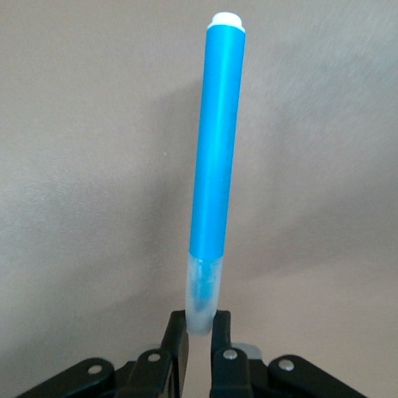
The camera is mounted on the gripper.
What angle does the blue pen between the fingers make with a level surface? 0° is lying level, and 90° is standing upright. 5°.
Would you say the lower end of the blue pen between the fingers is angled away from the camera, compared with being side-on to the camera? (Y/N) Y
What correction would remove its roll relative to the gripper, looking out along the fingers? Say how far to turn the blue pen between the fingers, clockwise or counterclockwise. Turn it counterclockwise by 6°.
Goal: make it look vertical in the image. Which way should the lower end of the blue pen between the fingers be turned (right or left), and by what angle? Turn it right by 5°.
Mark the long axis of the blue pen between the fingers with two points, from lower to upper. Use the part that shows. (199,334) and (227,12)
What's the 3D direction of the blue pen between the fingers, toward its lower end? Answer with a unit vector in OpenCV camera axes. [-0.08, 0.97, 0.24]
